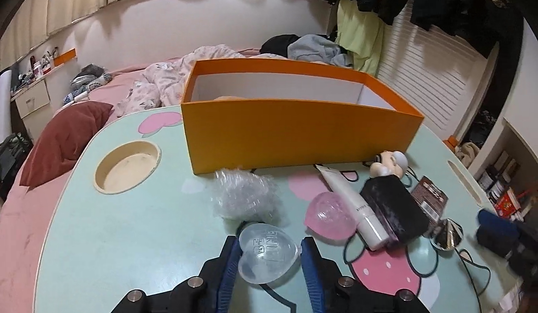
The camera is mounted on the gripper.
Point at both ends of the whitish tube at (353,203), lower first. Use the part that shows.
(383,245) and (321,161)
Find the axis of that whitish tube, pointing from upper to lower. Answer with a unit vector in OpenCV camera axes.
x=0.31, y=0.55, z=-0.78
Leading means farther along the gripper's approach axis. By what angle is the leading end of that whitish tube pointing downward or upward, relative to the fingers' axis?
29 degrees up.
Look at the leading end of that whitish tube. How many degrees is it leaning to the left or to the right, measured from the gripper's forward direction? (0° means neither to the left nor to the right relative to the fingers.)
20 degrees left.
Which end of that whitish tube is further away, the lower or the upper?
Upper.
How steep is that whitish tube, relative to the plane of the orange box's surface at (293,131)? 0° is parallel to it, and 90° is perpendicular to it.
81 degrees.
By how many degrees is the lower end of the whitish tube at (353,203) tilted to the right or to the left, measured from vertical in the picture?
36 degrees right.
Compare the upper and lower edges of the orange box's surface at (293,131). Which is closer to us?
Upper.
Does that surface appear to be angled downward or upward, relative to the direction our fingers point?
Down.
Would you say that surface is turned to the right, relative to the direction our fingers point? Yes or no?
Yes.
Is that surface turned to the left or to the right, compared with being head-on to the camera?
Right.
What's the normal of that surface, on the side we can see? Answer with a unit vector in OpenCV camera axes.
x=0.23, y=0.67, z=-0.70
